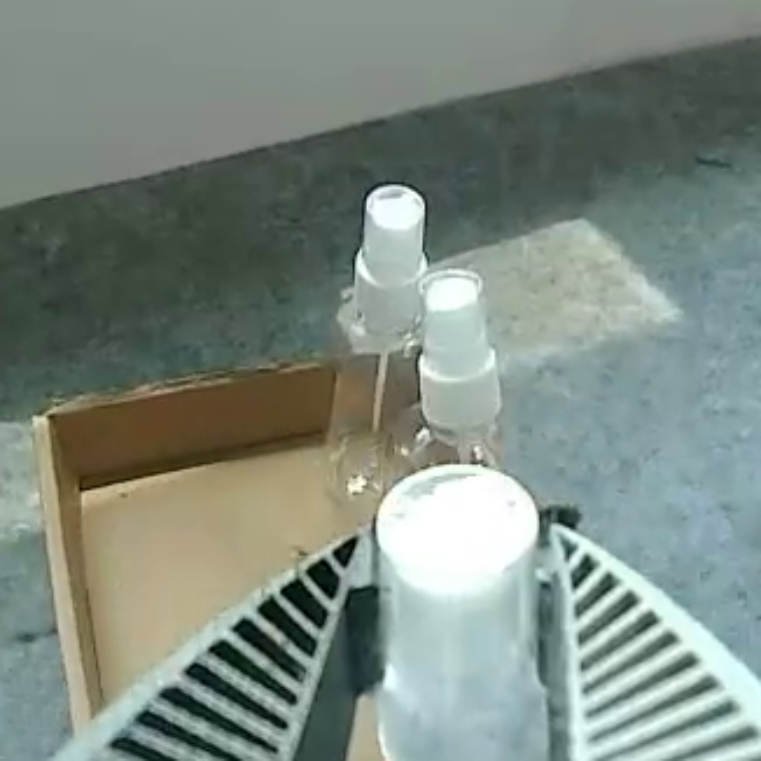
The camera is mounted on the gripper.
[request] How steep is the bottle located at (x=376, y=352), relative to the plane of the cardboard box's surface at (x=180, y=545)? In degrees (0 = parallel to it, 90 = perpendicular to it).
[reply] 88 degrees.
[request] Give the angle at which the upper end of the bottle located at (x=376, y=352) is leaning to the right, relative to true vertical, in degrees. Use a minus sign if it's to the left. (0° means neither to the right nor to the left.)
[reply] 2
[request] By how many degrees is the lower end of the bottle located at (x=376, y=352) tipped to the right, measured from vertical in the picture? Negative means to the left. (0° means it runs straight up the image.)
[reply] -10
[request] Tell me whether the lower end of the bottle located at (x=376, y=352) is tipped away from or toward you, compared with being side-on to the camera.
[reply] Away.
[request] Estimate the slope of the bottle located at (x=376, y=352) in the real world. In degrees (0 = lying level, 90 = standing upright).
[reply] 86 degrees.
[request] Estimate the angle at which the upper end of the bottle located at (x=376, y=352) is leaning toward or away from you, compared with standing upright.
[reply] Toward by 3 degrees.
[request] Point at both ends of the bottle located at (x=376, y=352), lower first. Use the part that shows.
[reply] (x=348, y=517) and (x=405, y=186)
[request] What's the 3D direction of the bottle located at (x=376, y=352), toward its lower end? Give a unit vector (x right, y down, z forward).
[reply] x=-0.11, y=0.63, z=0.77
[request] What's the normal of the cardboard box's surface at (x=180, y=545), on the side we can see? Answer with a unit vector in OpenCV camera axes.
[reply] x=0.10, y=-0.66, z=-0.75
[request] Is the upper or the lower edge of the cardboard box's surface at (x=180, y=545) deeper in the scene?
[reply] Upper.
